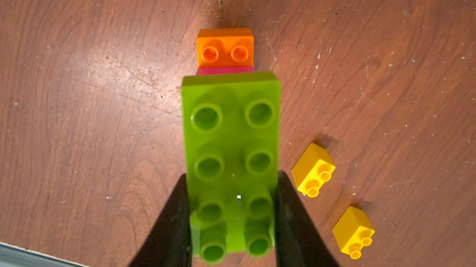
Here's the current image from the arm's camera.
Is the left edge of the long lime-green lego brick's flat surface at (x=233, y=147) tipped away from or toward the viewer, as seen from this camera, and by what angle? toward by 4 degrees
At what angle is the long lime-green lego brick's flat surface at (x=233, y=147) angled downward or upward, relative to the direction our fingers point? up by 15 degrees
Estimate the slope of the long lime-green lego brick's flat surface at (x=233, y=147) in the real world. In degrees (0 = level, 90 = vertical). 6 degrees
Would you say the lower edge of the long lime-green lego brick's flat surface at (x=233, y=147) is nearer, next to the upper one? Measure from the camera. no
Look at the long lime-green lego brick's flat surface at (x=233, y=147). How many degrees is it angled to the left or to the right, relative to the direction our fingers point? right by 5 degrees
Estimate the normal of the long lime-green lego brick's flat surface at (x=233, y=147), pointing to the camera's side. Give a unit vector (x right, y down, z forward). x=0.08, y=0.48, z=-0.87
